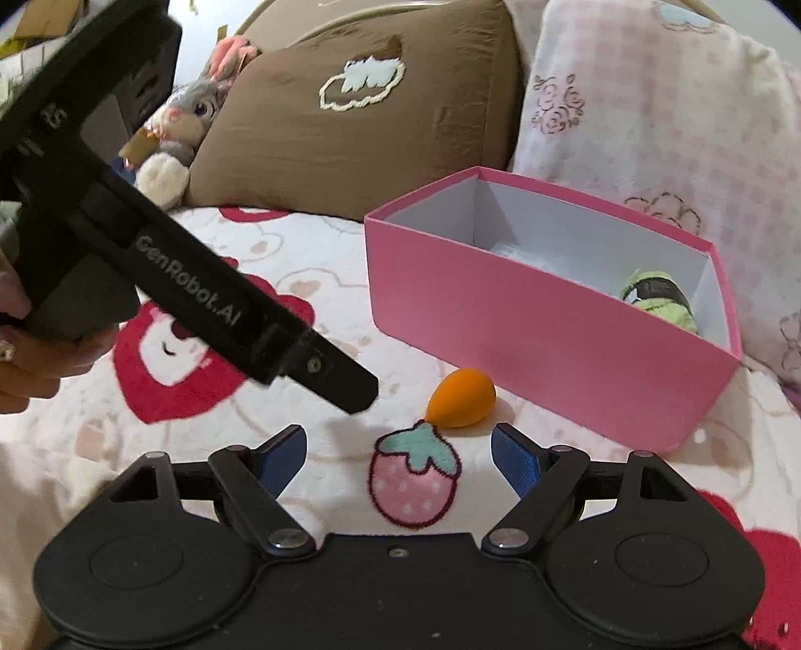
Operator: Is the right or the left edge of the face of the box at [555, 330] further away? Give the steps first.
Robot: Normal (right, down, forward): [-0.59, 0.52, -0.62]
Result: the left edge
